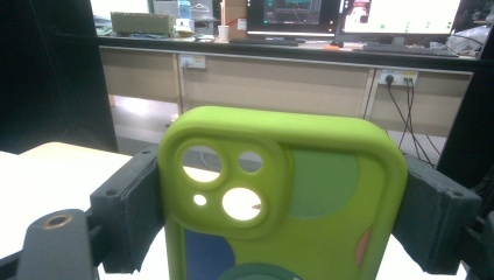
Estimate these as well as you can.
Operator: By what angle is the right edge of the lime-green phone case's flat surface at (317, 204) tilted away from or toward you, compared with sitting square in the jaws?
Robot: 6° toward me
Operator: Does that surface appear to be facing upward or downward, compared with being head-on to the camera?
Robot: downward
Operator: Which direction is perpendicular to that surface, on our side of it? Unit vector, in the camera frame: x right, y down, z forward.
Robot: (-0.10, 0.30, -0.95)
